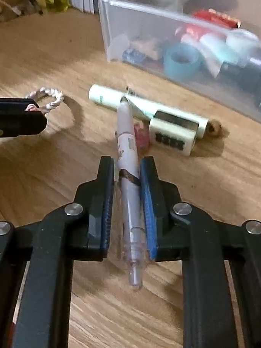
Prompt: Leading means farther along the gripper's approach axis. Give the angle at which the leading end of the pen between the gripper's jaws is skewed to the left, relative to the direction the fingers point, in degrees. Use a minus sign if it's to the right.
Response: 2

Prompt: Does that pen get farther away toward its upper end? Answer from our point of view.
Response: yes

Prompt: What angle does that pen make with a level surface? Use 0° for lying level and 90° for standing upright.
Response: 6 degrees

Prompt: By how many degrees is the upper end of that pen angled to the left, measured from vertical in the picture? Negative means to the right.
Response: 4

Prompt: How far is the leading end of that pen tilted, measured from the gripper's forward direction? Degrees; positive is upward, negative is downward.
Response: 24

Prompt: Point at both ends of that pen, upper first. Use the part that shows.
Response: (124, 96) and (137, 289)

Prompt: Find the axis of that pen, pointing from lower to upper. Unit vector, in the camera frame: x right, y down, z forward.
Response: (-0.06, -0.82, 0.57)

